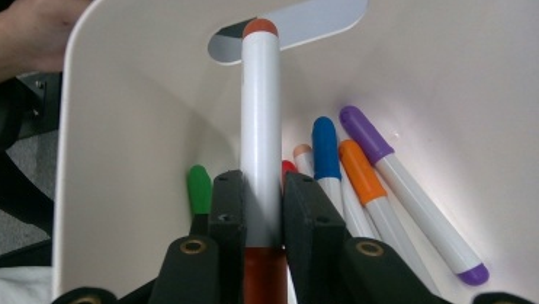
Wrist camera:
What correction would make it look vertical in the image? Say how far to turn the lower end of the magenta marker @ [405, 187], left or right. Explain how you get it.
Ends: lower [479, 284]; upper [344, 107]
Result: Turn it left by 37 degrees
